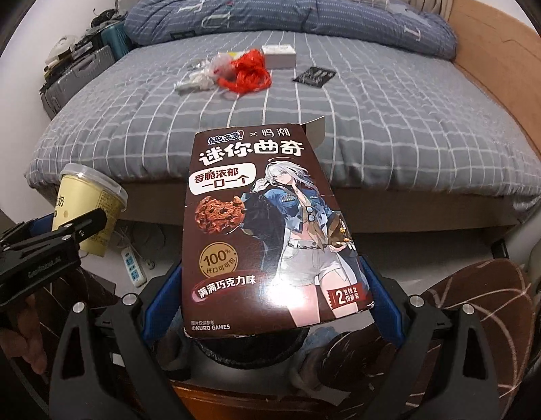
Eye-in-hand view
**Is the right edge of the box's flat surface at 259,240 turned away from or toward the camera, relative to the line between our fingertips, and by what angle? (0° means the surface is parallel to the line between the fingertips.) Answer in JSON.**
{"direction": "none", "degrees": 0}

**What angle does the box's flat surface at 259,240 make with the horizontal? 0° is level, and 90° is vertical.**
3 degrees

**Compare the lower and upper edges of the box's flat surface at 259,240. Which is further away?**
The upper edge

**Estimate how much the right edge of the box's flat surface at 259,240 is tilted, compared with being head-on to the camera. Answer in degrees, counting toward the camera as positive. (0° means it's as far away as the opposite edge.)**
3

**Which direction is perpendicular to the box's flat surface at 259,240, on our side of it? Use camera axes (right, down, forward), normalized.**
x=-0.01, y=-0.57, z=-0.82

